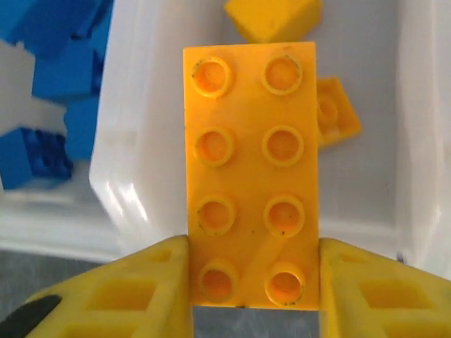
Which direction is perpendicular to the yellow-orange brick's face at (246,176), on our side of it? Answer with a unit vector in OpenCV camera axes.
[-0.16, 0.11, -0.98]
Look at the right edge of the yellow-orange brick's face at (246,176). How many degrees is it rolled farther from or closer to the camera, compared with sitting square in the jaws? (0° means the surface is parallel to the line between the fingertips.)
4° closer to the camera
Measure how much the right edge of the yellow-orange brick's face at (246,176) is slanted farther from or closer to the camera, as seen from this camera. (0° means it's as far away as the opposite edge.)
6° closer to the camera
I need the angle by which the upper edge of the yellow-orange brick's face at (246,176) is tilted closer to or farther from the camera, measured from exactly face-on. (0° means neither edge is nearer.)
7° closer to the camera
